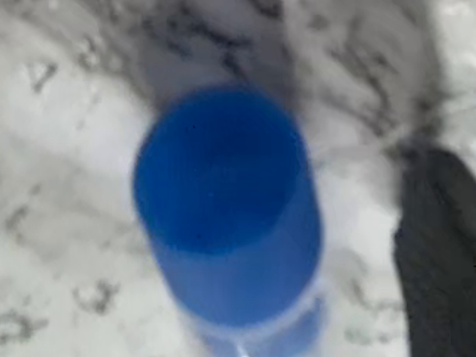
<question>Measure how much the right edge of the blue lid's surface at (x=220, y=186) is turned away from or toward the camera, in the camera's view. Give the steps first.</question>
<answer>Normal (right, down, forward): (-0.07, -0.41, -0.91)
Result: 5° toward</answer>
